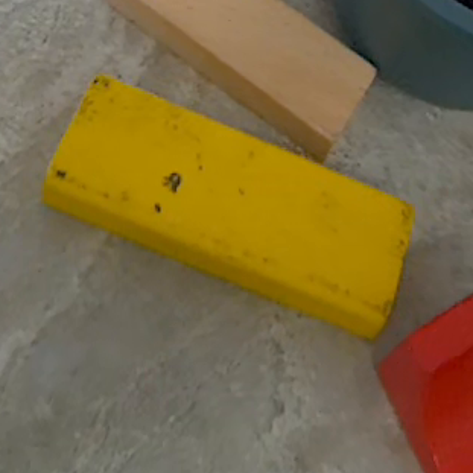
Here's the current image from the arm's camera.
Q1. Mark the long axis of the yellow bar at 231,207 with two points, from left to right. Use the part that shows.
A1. 60,138 and 402,275

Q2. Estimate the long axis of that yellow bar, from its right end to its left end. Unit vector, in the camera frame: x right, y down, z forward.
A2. (-0.94, -0.35, -0.04)

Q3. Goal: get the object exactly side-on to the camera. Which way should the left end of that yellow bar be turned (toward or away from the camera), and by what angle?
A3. Turn it 1 degree away from the camera

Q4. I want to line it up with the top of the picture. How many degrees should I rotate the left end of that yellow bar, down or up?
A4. Turn it 22 degrees down

